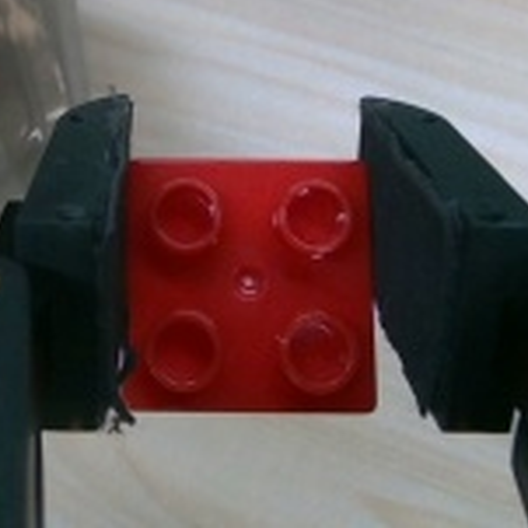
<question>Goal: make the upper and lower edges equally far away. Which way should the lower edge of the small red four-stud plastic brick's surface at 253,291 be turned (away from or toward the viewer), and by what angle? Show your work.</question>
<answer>Normal (right, down, forward): (0.12, 0.02, -0.99)
Result: Turn it toward the viewer by 3 degrees</answer>
